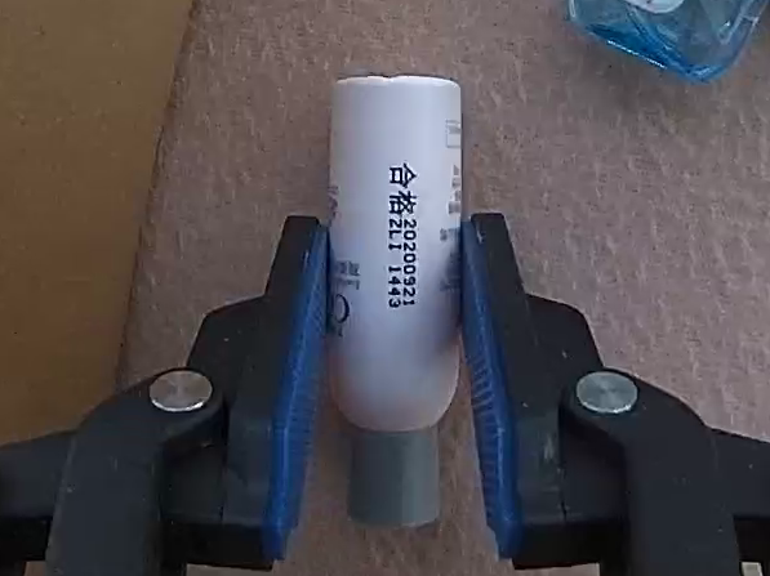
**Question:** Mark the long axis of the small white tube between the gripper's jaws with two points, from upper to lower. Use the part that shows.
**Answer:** [393, 76] and [395, 526]

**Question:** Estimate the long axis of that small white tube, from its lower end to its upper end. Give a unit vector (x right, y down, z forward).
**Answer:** [0.00, -0.98, -0.20]

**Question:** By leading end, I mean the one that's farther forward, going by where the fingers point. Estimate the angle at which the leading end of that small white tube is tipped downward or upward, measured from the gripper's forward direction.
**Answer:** upward by 68 degrees

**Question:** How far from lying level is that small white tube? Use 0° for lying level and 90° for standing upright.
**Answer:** 4 degrees

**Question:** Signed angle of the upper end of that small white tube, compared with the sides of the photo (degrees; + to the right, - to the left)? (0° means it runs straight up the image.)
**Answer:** 0

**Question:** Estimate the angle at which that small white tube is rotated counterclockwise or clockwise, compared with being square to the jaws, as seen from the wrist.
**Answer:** 0 degrees

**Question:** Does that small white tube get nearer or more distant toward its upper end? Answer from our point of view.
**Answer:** nearer

